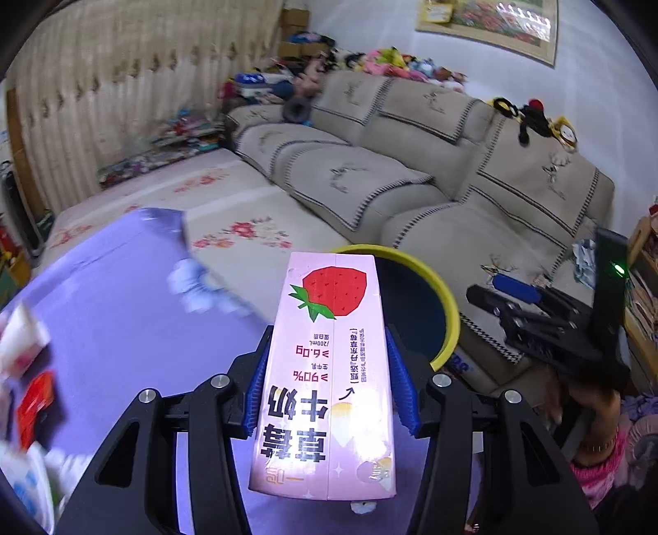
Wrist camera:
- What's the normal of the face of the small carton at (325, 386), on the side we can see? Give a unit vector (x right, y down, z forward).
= (0.06, -0.74, -0.67)
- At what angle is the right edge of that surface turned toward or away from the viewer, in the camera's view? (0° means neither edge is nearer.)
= away by 3 degrees
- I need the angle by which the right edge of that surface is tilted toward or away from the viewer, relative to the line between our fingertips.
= away by 2 degrees
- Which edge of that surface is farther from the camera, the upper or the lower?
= upper
